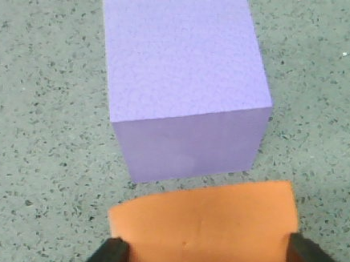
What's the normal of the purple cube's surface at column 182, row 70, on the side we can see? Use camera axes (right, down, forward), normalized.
x=-0.05, y=-0.51, z=-0.86

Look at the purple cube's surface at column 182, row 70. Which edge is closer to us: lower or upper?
Lower.

